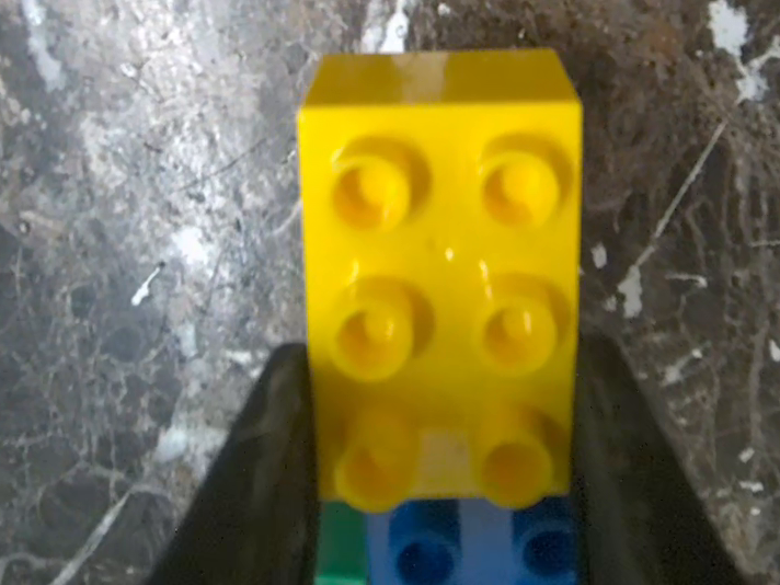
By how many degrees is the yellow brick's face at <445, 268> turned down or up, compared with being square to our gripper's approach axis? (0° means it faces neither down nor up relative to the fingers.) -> up by 19°
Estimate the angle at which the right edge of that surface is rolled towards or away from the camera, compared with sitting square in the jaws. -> away by 3°
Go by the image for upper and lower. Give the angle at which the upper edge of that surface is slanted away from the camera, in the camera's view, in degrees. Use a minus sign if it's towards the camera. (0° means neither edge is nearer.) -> -29
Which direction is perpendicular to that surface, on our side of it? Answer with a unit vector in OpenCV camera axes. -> (-0.02, 0.50, -0.86)
